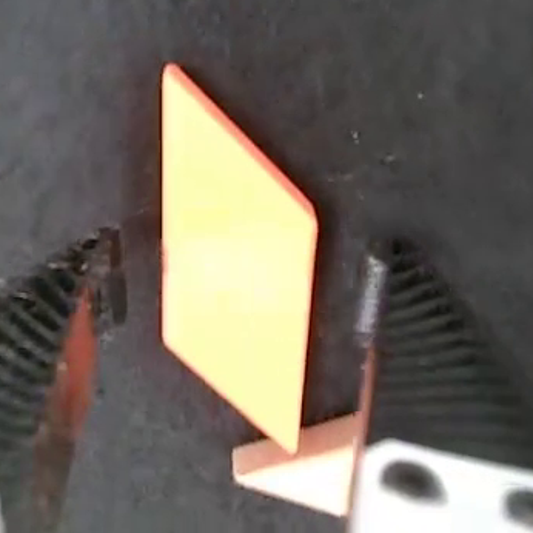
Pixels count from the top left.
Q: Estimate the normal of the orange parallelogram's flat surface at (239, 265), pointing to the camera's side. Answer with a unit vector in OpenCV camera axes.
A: x=-0.06, y=0.49, z=-0.87
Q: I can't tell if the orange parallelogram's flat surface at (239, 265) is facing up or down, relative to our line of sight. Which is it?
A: down
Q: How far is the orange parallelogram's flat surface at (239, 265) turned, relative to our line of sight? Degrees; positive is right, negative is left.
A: -6
